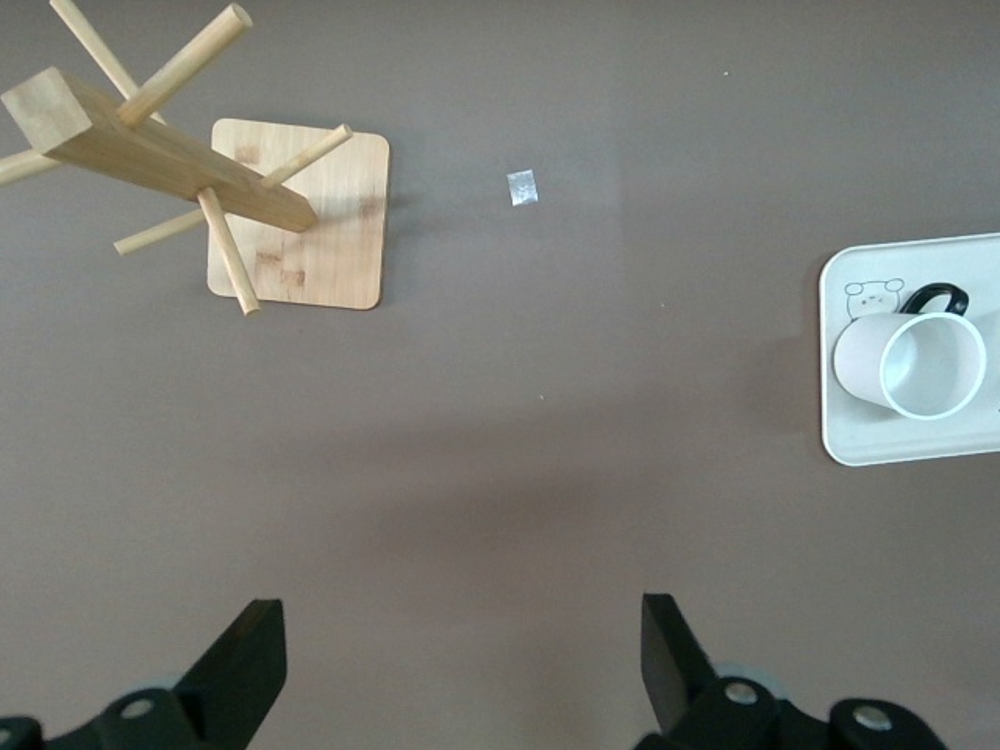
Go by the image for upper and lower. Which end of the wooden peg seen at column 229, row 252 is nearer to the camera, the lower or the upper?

The lower end.

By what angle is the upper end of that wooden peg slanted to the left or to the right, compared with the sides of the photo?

22 degrees to the left.

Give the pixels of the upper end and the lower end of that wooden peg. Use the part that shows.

column 204, row 188 and column 253, row 312

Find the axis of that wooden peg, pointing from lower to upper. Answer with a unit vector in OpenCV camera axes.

x=-0.42, y=-0.90, z=0.16

